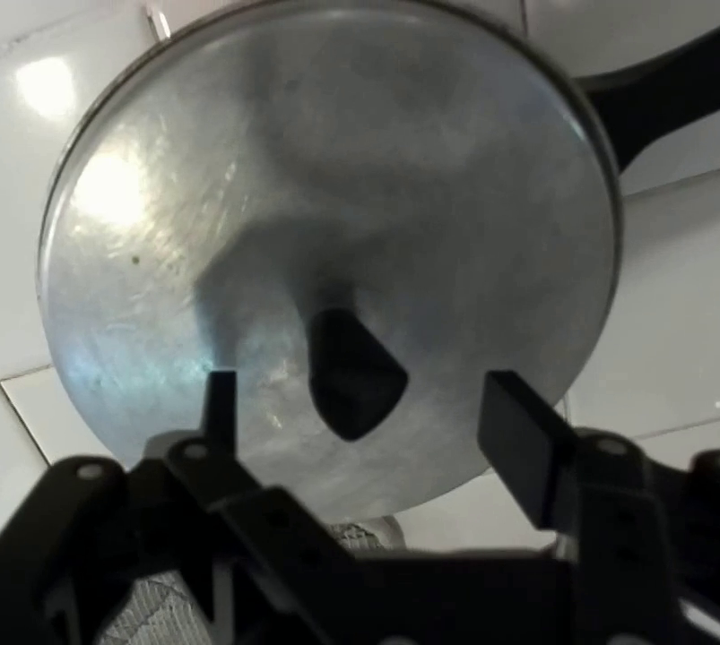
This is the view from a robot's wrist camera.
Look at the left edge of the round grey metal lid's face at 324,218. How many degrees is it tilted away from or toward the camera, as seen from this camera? toward by 6°
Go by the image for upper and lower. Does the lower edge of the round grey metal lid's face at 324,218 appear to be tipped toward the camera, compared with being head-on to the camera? no
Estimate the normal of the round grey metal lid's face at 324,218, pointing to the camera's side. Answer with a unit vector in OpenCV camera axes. x=0.14, y=0.48, z=-0.86
